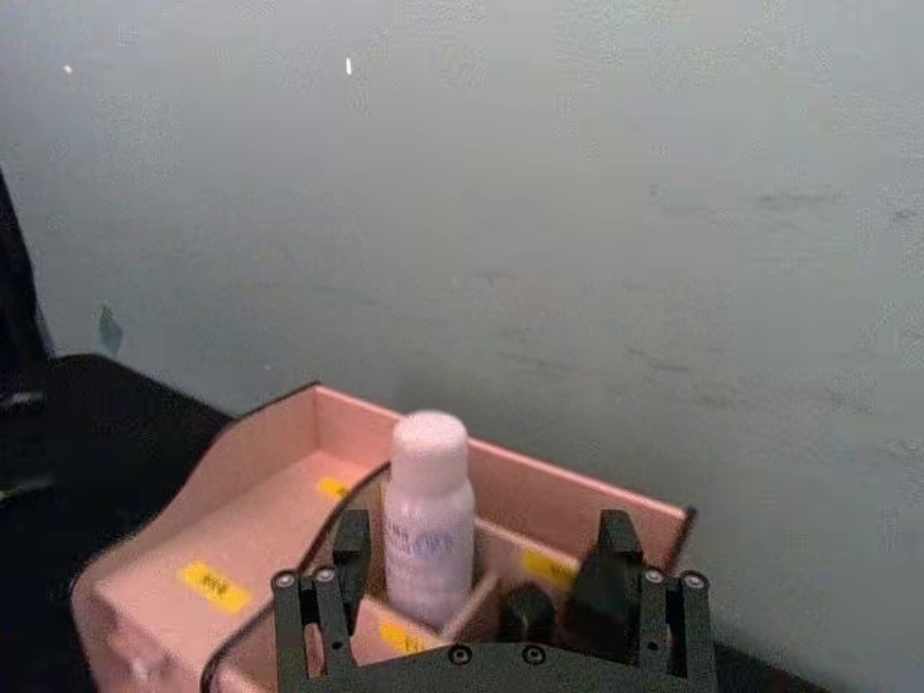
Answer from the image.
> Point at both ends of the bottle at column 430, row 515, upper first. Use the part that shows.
column 429, row 411 and column 431, row 629
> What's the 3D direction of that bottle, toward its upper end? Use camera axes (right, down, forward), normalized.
(0.01, -0.97, -0.25)
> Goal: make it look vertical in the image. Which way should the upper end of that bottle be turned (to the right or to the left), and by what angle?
turn it 1 deg right
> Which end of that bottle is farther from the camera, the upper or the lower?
lower
